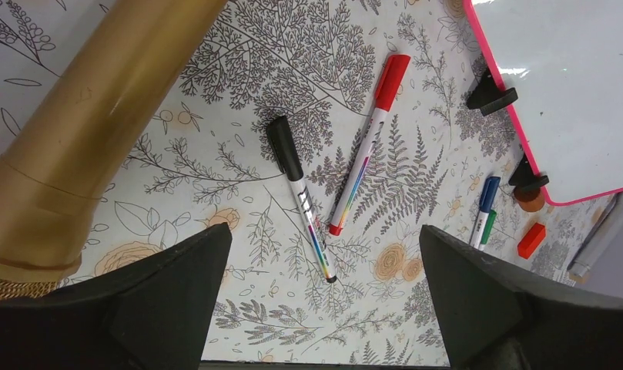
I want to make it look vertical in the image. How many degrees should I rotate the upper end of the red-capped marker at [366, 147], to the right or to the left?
turn it left by 20°
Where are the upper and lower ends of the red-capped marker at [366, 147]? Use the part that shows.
[401, 53] and [334, 235]
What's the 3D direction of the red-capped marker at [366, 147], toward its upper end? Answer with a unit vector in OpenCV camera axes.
[0.33, -0.93, -0.15]
